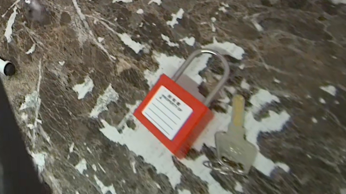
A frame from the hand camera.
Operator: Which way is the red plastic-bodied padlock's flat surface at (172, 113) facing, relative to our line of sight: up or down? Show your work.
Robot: Normal (right, down, forward): x=-0.23, y=-0.26, z=-0.94
Result: up
